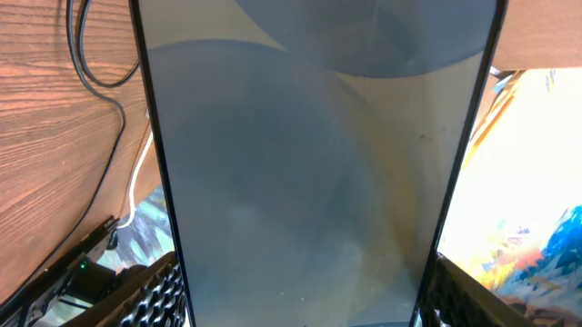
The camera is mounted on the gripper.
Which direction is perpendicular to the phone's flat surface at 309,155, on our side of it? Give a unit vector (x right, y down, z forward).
x=-0.05, y=0.40, z=-0.92

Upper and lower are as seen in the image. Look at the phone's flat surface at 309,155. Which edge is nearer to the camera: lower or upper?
Upper.

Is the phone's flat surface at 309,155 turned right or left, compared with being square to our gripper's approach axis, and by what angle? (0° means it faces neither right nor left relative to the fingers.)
Left by 2 degrees.

